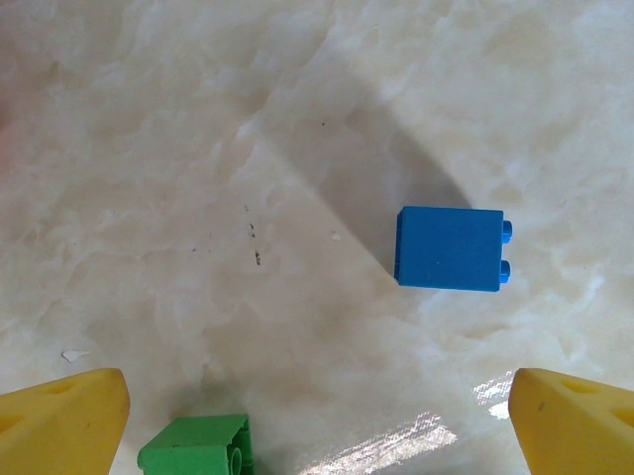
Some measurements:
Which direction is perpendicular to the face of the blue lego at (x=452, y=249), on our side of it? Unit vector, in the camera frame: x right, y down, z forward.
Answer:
(-0.13, -0.04, -0.99)
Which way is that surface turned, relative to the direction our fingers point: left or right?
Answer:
Left.
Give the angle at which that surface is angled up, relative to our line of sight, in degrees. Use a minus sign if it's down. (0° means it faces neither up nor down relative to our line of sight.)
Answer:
0
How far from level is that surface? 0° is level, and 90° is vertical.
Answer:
0°.
